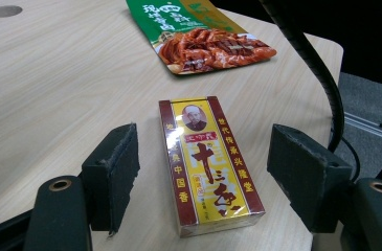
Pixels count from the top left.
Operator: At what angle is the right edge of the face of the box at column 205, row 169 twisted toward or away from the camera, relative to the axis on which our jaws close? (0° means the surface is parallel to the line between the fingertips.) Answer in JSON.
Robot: {"direction": "away", "degrees": 2}
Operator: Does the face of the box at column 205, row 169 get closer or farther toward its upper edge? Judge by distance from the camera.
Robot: Farther
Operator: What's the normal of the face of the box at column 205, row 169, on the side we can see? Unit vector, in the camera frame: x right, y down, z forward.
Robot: (0.06, -0.65, -0.76)
